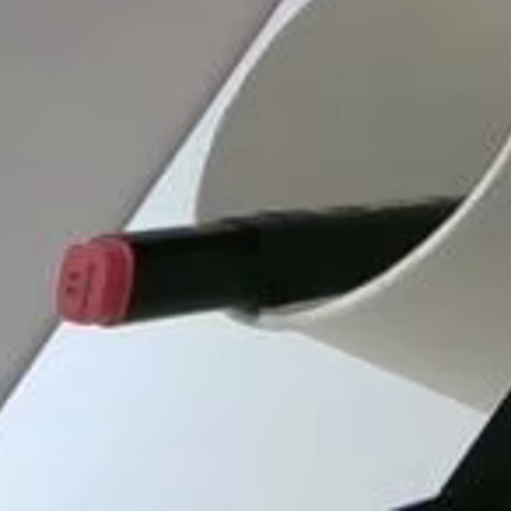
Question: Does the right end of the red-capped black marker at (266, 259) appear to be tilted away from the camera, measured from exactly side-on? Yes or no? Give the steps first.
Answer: Ends: right (458, 231); left (57, 289)
Axis, left to right (right, down, forward): (0.77, -0.06, 0.63)
Result: yes

